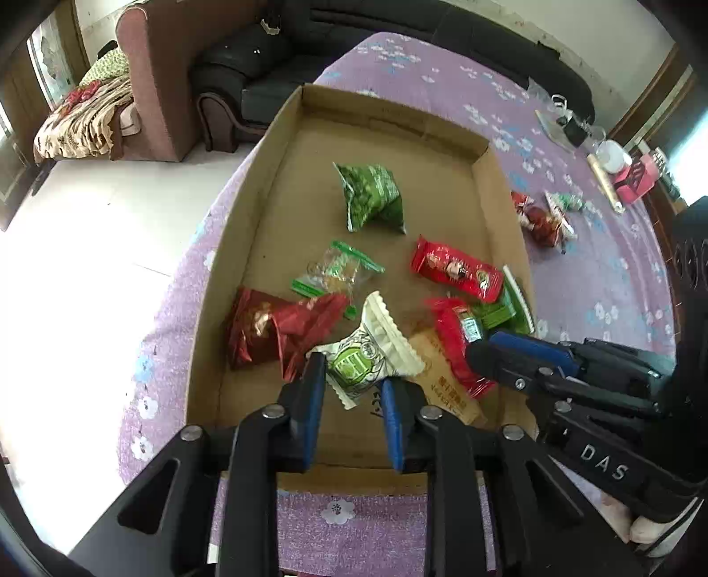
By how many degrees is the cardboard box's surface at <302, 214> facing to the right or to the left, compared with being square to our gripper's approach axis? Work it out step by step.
Normal (right, down, forward): (0.22, -0.34, -0.91)
Fingers: (-0.02, -0.25, 0.97)
Result: 14 degrees right.
